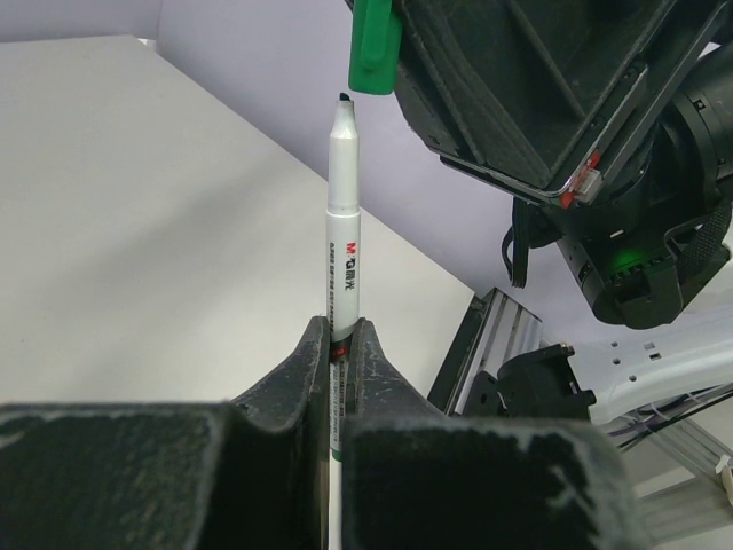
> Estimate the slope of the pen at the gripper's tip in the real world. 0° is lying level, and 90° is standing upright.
58°
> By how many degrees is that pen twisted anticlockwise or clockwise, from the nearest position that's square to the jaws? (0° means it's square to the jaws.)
clockwise by 3°
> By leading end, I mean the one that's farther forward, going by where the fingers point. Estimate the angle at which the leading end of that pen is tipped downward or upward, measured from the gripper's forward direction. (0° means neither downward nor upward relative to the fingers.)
upward by 62°
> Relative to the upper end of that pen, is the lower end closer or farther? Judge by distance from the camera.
farther
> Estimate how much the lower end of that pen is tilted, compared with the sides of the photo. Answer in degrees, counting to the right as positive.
-1
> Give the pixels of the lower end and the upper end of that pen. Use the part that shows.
column 337, row 460 and column 346, row 94
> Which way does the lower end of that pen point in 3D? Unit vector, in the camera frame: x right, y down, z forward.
x=-0.04, y=0.93, z=0.37
